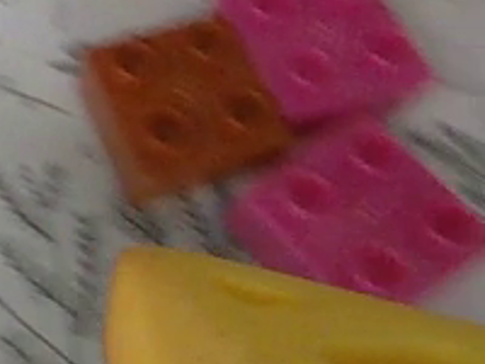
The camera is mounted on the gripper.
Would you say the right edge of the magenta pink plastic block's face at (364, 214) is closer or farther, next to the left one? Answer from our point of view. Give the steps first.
Normal (right, down, forward): (0.22, -0.31, -0.92)
Result: farther
